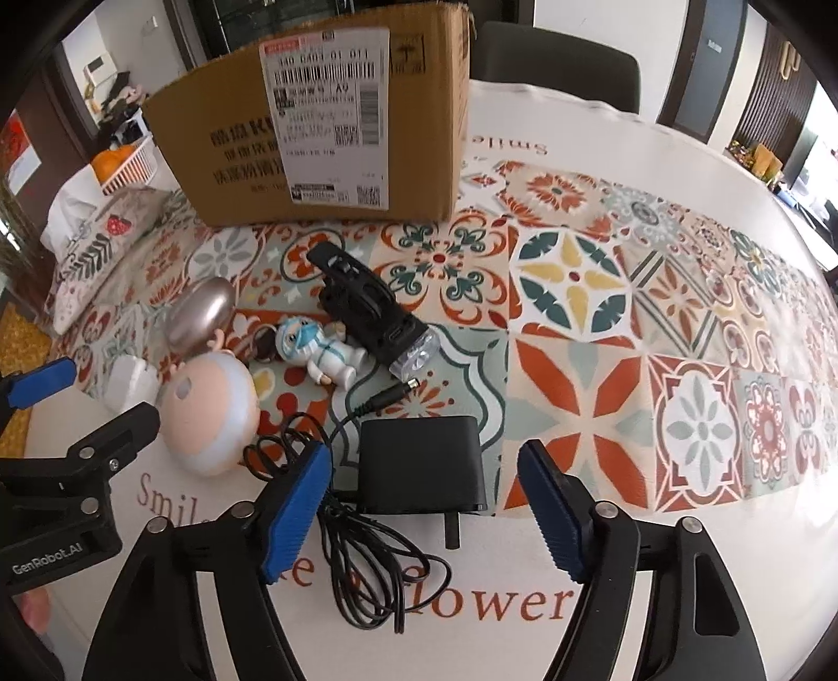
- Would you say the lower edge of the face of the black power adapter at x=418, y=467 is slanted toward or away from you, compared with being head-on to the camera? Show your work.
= Normal (right, down, forward): [-0.05, -0.51, -0.86]
Result: Toward.
